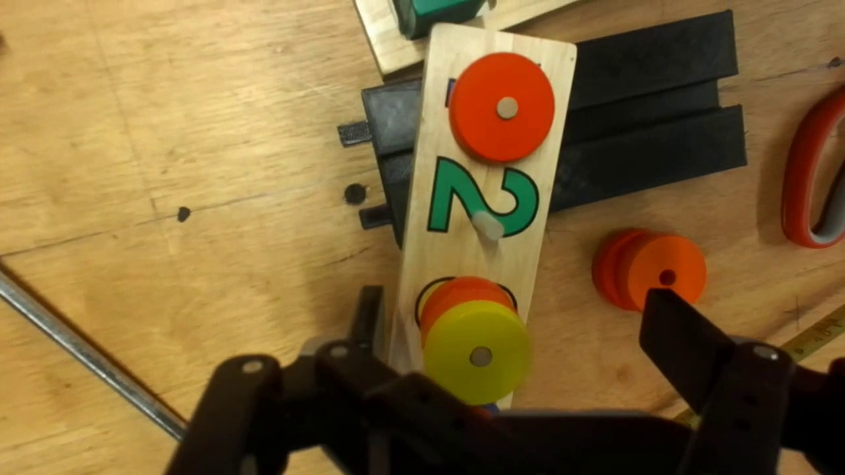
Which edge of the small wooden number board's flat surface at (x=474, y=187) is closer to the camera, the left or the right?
left
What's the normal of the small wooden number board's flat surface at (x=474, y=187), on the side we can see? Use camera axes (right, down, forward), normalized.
x=0.11, y=0.22, z=-0.97
